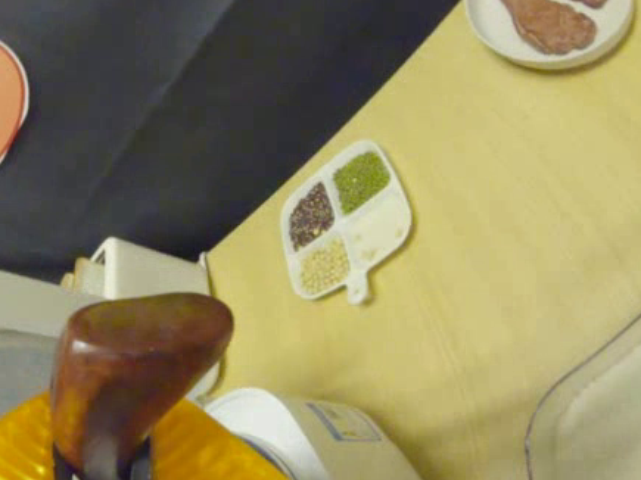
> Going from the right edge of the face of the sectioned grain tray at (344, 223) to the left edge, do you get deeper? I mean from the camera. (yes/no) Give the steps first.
Normal (right, down, forward): x=-0.68, y=-0.32, z=-0.65
Result: Yes
